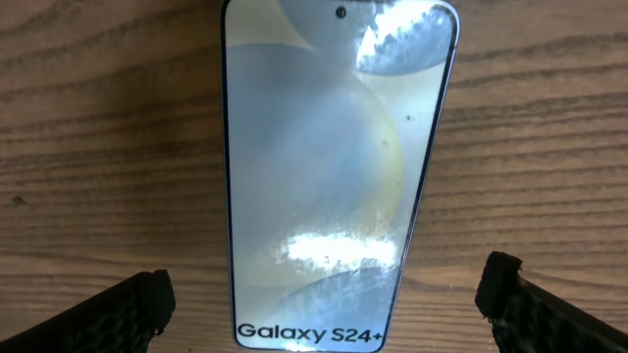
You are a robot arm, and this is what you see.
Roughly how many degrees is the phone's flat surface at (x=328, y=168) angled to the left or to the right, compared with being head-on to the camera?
4° to the right

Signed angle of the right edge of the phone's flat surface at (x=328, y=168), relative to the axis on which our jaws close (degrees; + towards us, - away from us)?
-2

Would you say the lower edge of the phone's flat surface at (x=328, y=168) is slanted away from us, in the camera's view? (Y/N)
Y

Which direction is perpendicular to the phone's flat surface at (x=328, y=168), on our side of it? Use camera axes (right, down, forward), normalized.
(0.02, 0.41, -0.91)

